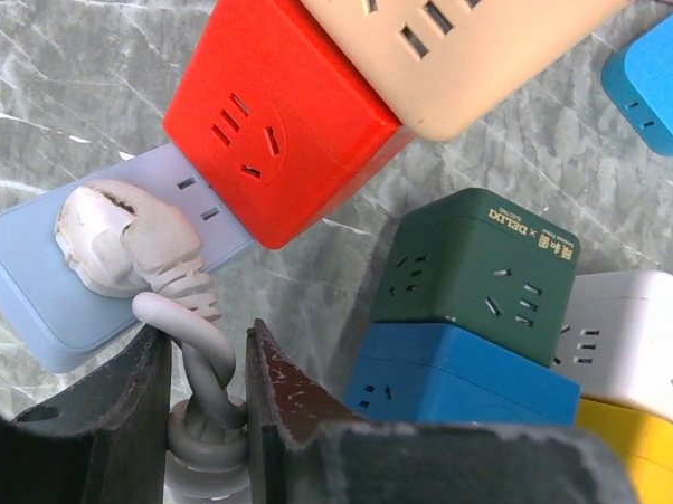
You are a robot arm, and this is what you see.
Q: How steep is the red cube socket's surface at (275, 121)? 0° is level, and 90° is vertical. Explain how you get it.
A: Normal (right, down, forward): [-0.50, 0.40, -0.77]
Up: [0.18, -0.07, -0.98]
Result: 50°.
